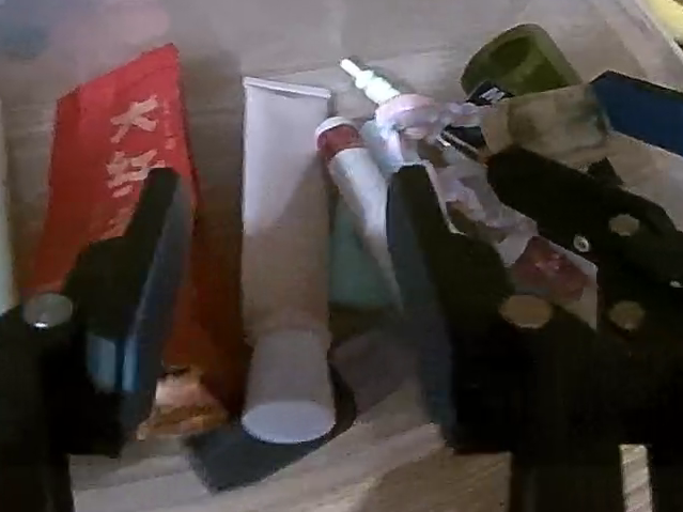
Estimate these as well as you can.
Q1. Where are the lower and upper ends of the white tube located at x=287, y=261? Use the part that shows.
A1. x=291, y=443 and x=283, y=77

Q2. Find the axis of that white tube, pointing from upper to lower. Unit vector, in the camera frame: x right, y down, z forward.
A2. (0.08, 0.72, -0.69)

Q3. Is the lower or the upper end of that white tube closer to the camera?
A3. the lower end

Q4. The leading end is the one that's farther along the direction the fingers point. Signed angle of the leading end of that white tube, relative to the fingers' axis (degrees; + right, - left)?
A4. -1

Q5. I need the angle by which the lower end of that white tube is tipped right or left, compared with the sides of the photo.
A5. 1° right

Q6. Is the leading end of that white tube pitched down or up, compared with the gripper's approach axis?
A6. up

